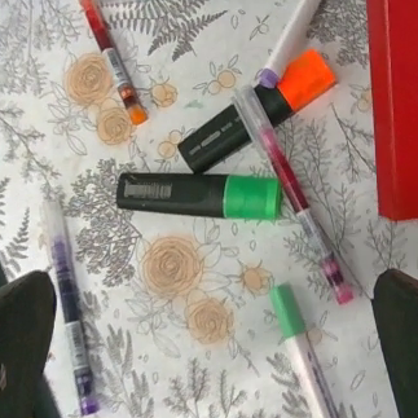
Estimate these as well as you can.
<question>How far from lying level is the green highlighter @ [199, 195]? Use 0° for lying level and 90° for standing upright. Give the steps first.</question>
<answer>Ends: left [116, 190]; right [281, 200]
Axis, right to left (right, down, forward): x=-0.95, y=-0.06, z=0.30
Up: x=-0.24, y=-0.19, z=-0.95
Result: 3 deg</answer>
